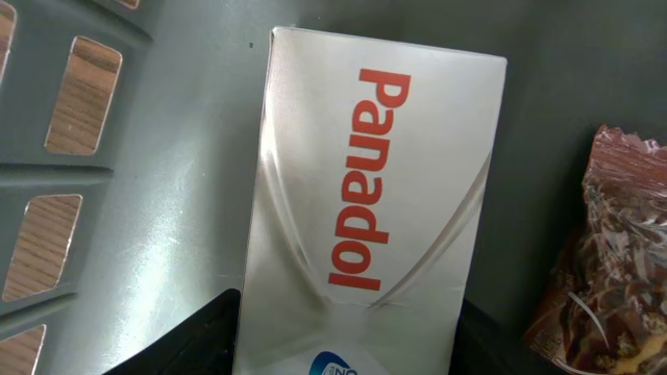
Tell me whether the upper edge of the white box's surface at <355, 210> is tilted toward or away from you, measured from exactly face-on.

Toward me.

